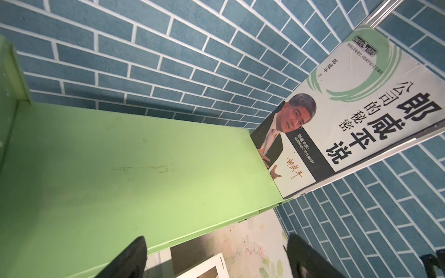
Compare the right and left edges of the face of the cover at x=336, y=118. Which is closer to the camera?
right

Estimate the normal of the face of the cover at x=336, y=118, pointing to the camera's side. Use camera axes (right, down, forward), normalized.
(-0.74, -0.02, -0.68)

